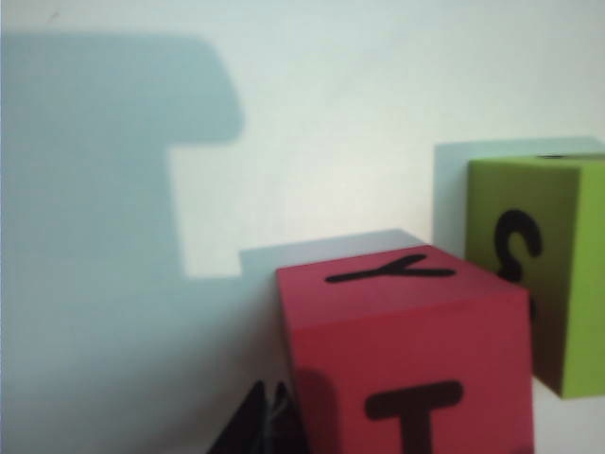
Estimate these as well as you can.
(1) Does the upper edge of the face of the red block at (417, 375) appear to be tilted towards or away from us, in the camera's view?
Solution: towards
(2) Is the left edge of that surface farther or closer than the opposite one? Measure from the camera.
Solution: closer
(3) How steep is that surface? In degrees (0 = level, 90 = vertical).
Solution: 2°
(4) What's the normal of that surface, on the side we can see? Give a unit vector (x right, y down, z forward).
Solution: x=0.08, y=0.13, z=-0.99
